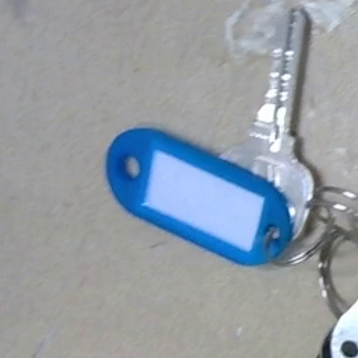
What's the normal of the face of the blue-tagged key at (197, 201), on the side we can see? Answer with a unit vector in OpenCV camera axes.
(-0.66, 0.03, -0.75)

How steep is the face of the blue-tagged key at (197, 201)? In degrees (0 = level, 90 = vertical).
2 deg.

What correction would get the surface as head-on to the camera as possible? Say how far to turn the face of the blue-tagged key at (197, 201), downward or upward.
Turn it 4 deg upward.

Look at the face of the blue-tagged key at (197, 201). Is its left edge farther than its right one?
Yes.

